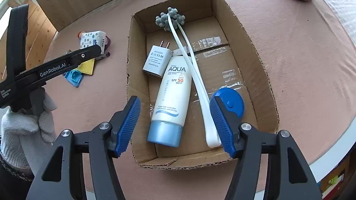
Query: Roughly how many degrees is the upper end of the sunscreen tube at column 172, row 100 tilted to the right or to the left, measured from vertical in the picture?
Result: 14° to the right
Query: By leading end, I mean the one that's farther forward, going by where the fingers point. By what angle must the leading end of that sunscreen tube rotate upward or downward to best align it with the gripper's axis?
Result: turn it 40° downward
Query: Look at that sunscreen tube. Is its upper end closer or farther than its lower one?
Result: farther
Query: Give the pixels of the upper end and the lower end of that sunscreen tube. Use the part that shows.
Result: column 182, row 56 and column 161, row 144
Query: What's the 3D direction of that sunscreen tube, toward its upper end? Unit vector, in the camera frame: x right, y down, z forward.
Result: x=0.20, y=-0.92, z=0.34
